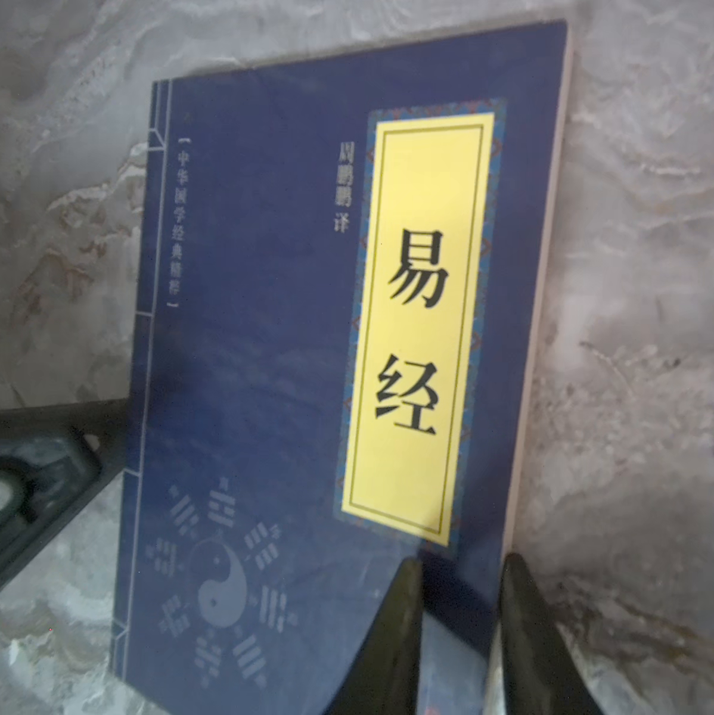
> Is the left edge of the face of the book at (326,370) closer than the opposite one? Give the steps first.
Normal (right, down, forward): (-0.61, 0.01, -0.79)
Result: no
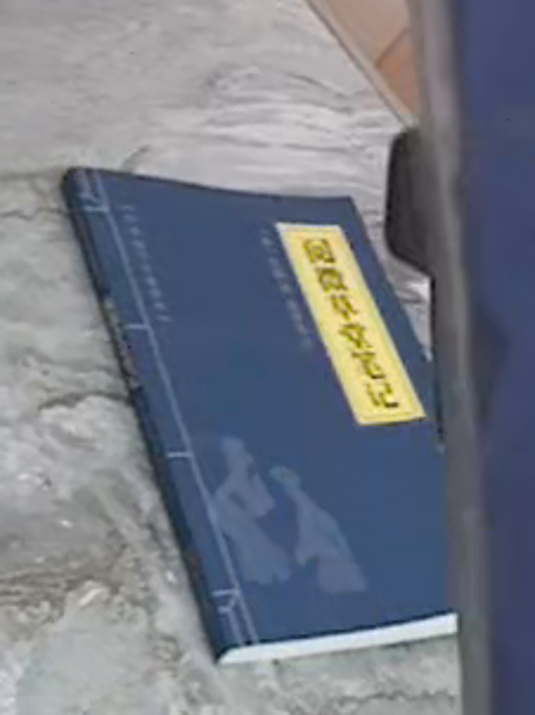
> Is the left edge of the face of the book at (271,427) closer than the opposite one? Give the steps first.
Normal (right, down, forward): (0.51, -0.57, -0.65)
Result: yes
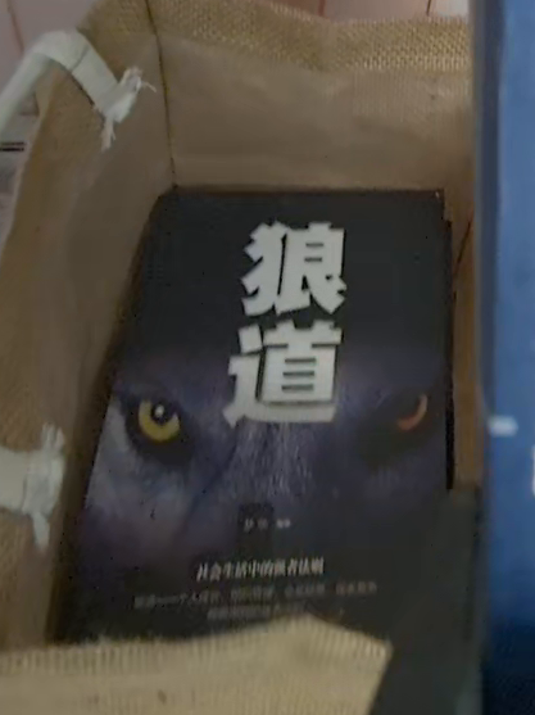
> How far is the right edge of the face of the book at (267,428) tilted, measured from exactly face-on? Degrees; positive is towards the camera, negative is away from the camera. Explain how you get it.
Normal (right, down, forward): (-0.12, -0.39, -0.91)
Result: 8
